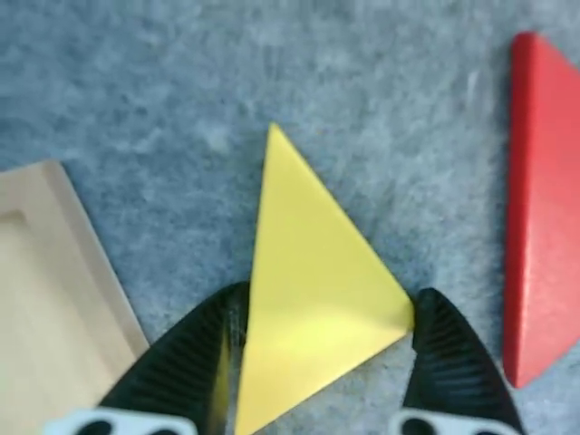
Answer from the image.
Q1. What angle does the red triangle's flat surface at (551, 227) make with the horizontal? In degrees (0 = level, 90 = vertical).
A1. 1°.

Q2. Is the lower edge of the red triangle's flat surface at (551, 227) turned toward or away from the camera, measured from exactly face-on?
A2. Away.

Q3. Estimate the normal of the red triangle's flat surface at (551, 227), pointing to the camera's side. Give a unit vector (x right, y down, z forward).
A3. (-0.01, 0.34, -0.94)

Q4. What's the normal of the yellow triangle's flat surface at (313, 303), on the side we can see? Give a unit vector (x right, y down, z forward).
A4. (-0.01, 0.29, -0.96)

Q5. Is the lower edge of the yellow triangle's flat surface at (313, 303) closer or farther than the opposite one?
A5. Farther.

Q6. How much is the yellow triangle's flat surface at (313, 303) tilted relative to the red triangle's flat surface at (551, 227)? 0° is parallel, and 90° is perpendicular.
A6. 3°.

